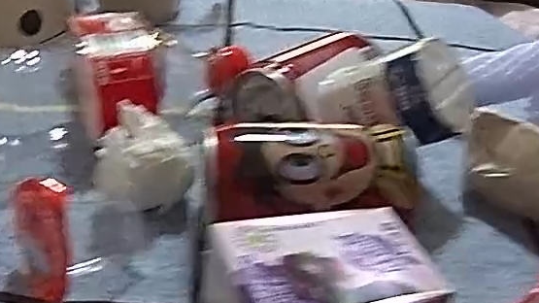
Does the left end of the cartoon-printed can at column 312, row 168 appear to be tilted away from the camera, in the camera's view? no
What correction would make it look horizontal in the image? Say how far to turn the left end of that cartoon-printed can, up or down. turn it 2 degrees up
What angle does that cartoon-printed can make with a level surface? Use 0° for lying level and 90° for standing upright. 1 degree
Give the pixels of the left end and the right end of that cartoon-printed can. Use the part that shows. column 205, row 173 and column 419, row 165
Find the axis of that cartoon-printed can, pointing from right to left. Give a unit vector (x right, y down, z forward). [-0.99, 0.04, -0.17]
